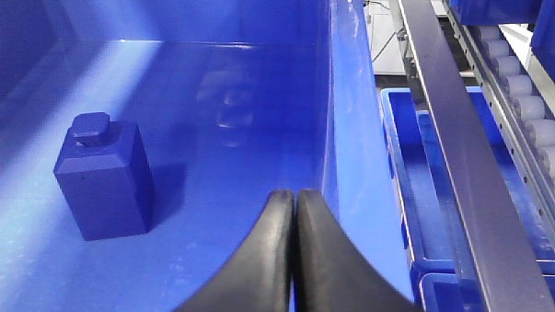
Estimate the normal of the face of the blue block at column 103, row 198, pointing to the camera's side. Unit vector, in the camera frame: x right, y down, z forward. [0.13, 0.68, -0.72]
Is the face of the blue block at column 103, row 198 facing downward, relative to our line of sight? yes
